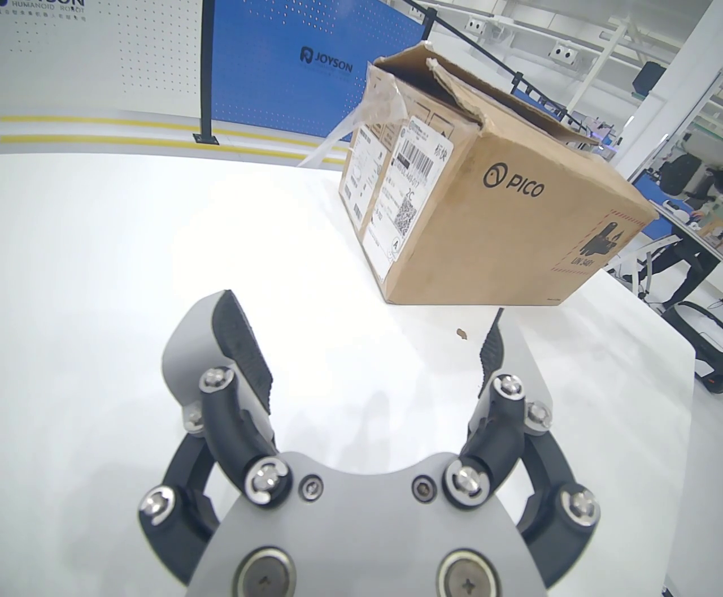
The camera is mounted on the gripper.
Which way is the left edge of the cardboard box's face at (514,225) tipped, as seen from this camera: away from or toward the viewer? toward the viewer
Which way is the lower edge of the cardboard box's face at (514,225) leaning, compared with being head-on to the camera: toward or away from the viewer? away from the viewer
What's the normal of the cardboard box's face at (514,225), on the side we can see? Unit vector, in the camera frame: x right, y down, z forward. (0.24, 0.72, -0.65)
